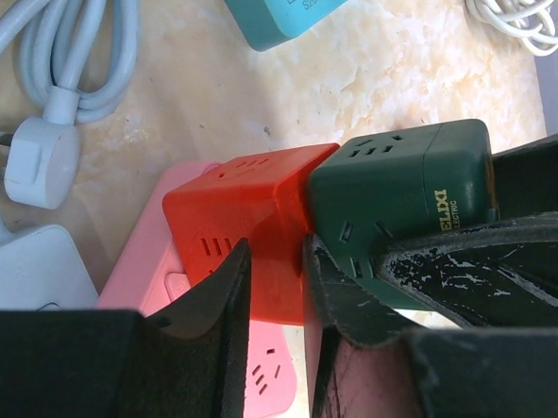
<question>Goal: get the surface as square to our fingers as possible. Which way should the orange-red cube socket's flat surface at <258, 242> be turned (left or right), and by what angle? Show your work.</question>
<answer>Normal (right, down, forward): [-0.47, 0.33, -0.82]
Fingers: [0.00, -0.79, 0.61]
Result: turn it right by 32 deg</answer>
